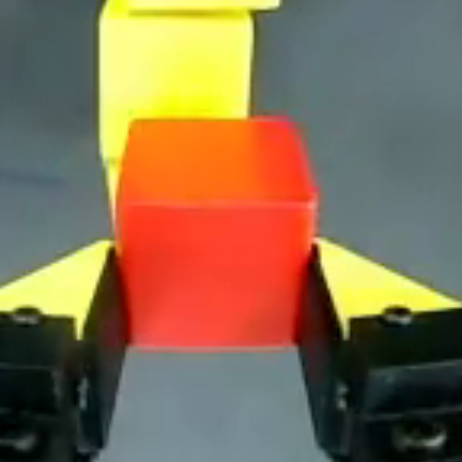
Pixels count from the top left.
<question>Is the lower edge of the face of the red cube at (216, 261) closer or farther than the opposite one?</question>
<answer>Farther.</answer>
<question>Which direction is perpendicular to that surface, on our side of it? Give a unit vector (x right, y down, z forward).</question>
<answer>[0.01, 0.56, -0.83]</answer>
